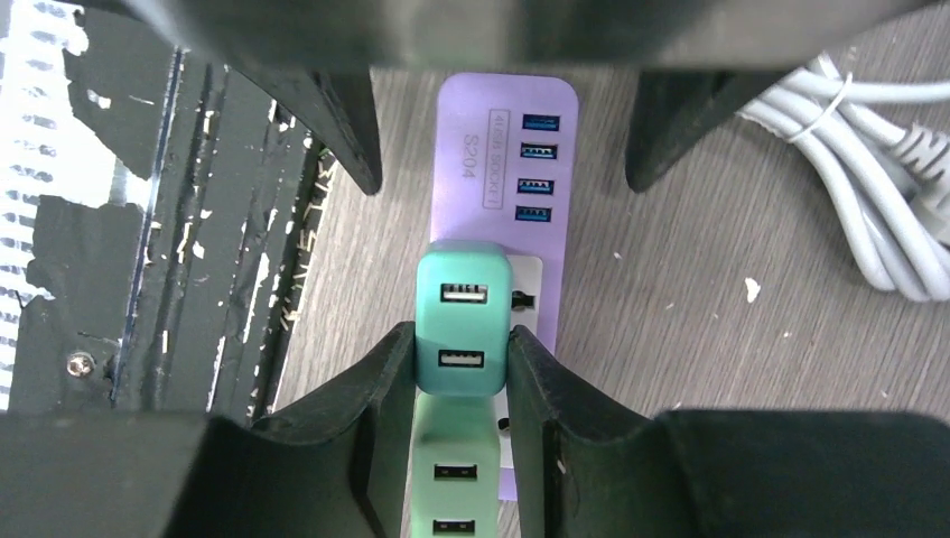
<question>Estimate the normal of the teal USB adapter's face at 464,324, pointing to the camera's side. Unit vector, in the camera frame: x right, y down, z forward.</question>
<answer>x=0.07, y=0.12, z=-0.99</answer>
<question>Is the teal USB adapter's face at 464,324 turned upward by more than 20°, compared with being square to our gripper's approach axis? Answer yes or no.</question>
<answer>yes</answer>
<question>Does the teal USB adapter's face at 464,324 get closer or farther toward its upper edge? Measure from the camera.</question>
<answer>closer</answer>
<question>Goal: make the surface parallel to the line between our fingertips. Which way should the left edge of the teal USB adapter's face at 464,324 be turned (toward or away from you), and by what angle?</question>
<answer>turn it away from me by 3°</answer>
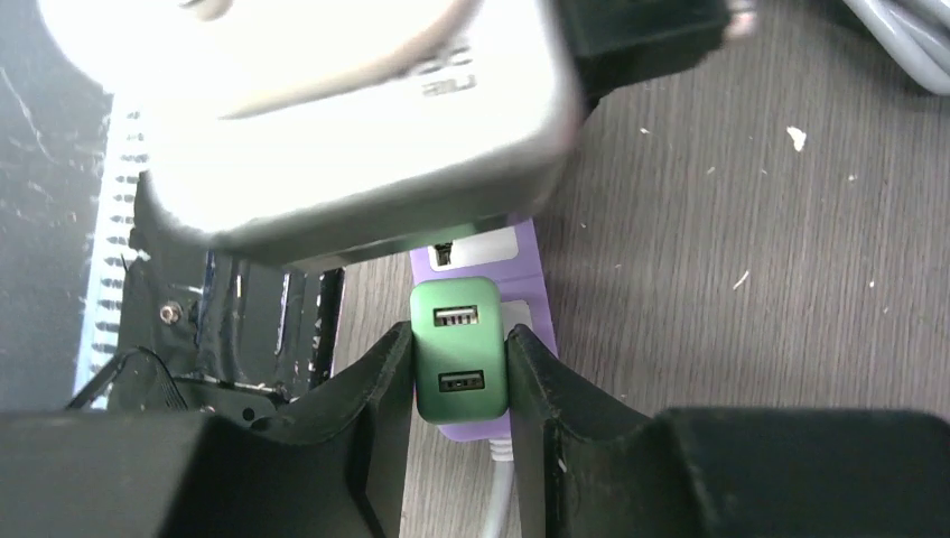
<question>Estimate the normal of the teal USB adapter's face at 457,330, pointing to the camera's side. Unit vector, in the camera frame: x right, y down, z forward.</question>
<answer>x=-0.01, y=-0.14, z=-0.99</answer>
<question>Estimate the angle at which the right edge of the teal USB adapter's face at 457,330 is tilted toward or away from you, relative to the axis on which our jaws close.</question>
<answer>toward by 2°</answer>
